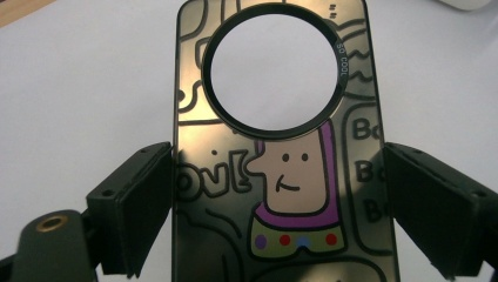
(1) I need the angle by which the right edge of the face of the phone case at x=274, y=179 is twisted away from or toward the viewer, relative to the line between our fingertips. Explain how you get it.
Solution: Normal (right, down, forward): (-0.08, -0.15, -0.99)
Line between the fingertips: (1.00, 0.00, 0.00)
Result: toward by 5 degrees
